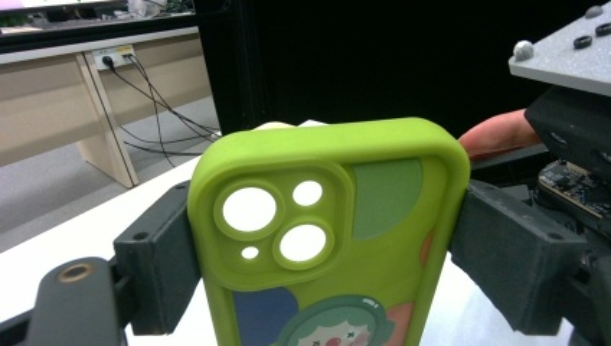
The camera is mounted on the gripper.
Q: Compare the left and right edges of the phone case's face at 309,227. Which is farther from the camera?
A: Right
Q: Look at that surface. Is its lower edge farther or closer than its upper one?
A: Farther
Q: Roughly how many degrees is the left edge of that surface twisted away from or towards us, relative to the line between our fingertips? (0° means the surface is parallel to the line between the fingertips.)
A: 10° towards
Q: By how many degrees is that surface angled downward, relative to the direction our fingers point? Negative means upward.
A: 6
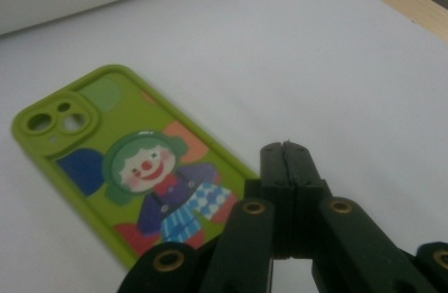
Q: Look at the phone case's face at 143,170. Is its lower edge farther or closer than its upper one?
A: Closer
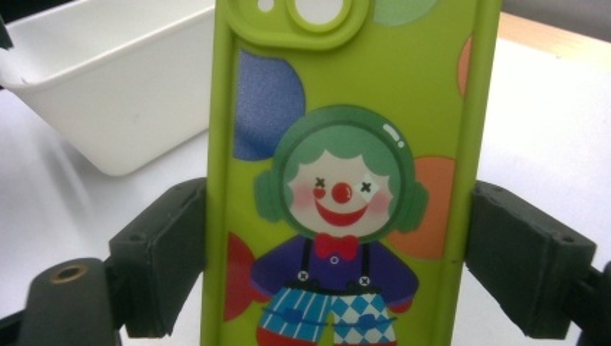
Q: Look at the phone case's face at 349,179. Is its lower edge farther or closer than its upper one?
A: Farther
